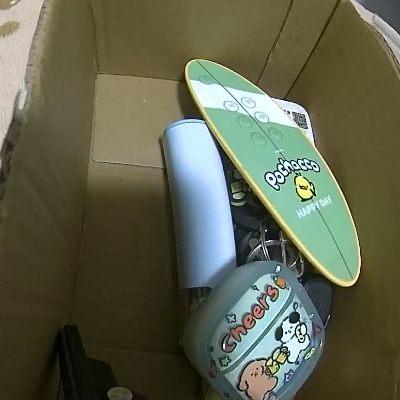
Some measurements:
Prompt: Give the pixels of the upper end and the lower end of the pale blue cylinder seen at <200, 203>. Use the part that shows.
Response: <187, 119> and <205, 288>

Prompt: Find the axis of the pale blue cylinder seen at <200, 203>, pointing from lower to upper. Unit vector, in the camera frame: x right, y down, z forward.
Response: x=-0.09, y=-0.96, z=0.28

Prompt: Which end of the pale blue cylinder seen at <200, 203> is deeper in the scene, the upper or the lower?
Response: upper

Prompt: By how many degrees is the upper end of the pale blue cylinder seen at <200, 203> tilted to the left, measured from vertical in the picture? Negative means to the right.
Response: 6

